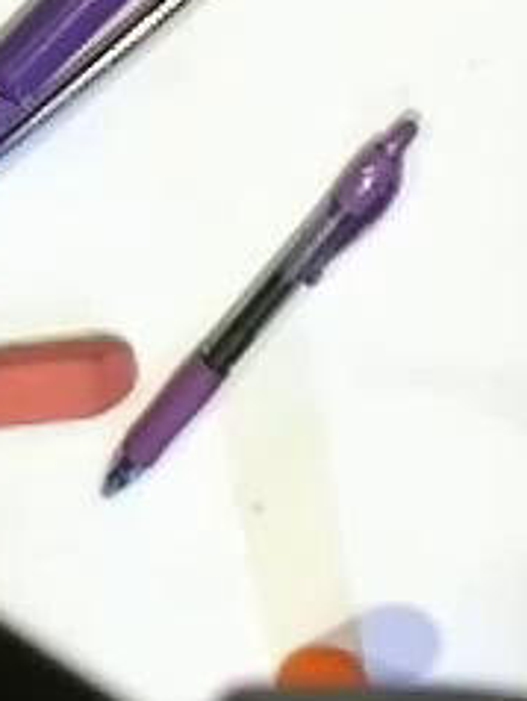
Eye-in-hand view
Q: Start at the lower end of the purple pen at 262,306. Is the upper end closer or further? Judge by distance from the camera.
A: Closer
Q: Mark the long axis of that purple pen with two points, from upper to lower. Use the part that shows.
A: 421,122 and 103,490
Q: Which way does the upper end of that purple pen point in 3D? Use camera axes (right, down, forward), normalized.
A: (0.61, -0.70, -0.37)
